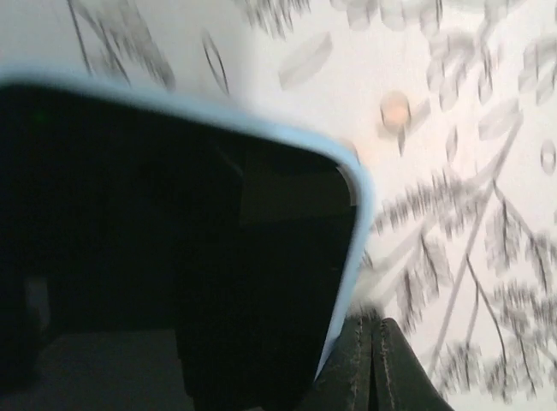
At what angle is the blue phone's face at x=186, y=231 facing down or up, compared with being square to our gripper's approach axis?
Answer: 14 degrees up
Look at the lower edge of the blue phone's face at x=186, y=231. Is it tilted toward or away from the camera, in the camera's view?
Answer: away
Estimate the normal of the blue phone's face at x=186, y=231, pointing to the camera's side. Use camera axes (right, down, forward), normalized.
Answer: x=-0.03, y=0.19, z=-0.98
